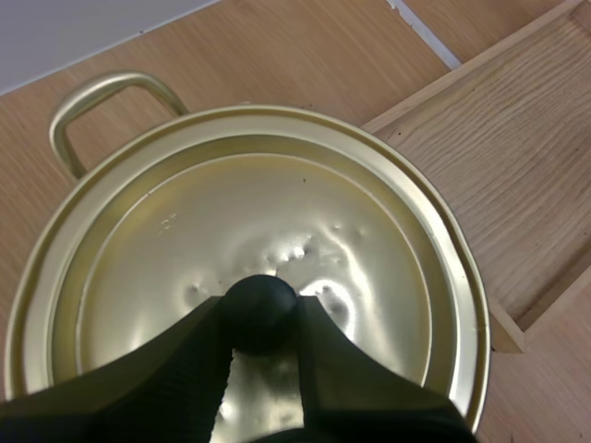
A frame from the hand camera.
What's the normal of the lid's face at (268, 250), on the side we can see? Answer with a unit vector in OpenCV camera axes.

(0.08, -0.20, -0.98)

